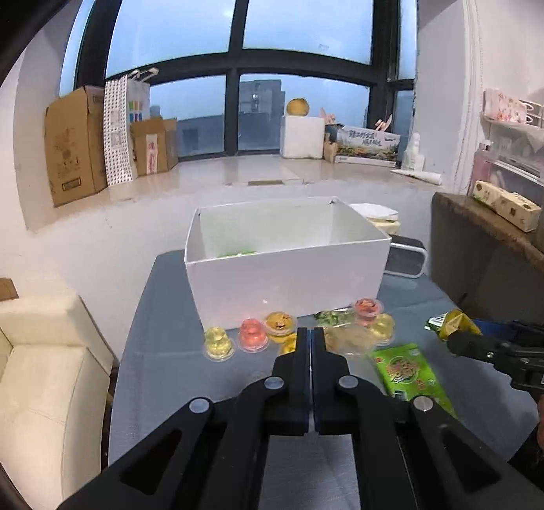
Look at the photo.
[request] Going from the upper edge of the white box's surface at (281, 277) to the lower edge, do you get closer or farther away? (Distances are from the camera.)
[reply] Farther away
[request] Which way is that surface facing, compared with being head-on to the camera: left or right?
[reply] Right
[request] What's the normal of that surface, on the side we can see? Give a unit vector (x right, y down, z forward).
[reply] x=0.20, y=0.50, z=-0.84
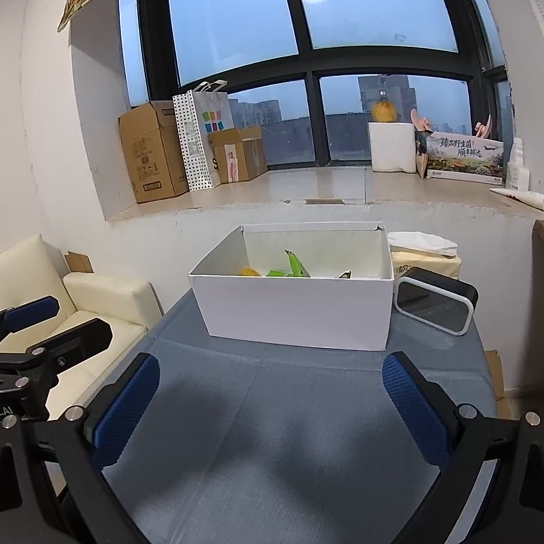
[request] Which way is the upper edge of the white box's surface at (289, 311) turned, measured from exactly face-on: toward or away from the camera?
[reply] Toward
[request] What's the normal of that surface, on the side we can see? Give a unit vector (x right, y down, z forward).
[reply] x=-0.28, y=0.51, z=-0.81
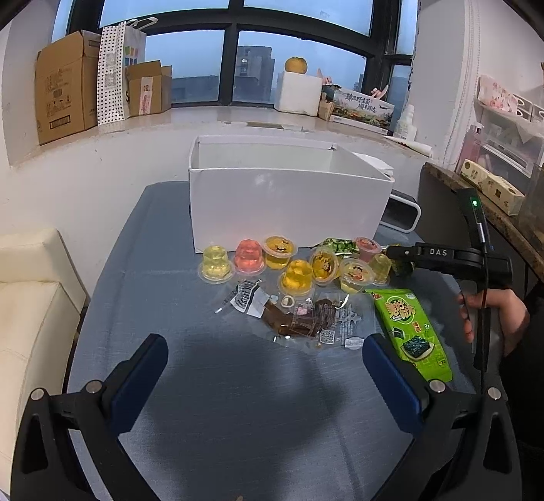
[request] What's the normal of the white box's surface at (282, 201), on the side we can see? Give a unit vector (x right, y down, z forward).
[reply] x=0.23, y=0.63, z=-0.74
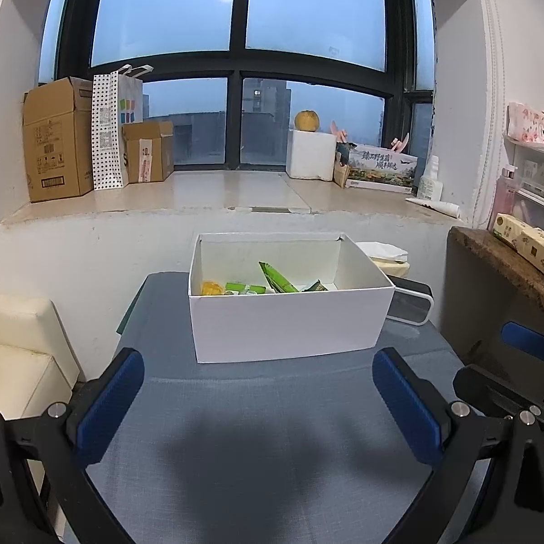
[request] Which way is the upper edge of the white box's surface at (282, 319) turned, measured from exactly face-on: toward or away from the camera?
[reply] Toward
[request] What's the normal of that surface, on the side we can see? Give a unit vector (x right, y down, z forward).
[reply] x=0.17, y=0.50, z=-0.85
